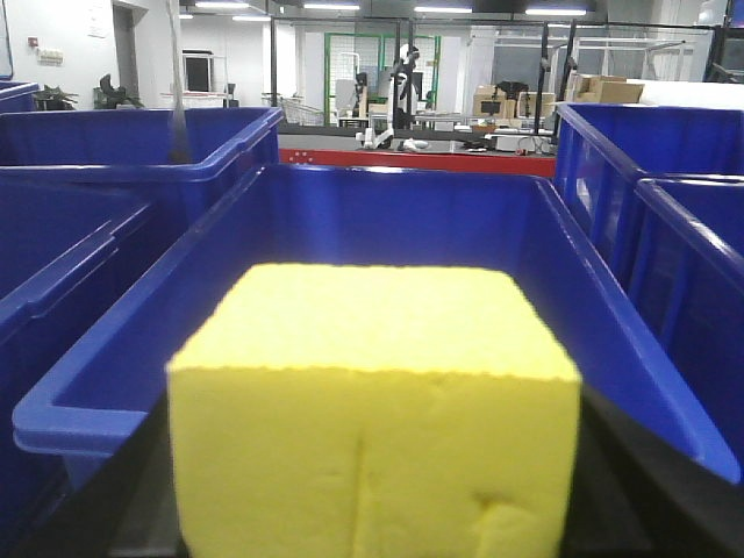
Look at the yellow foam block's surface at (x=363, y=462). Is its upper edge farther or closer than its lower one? Closer.
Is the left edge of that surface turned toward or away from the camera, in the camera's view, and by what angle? 0°.
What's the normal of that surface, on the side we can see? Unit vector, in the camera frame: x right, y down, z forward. x=0.01, y=0.40, z=-0.92
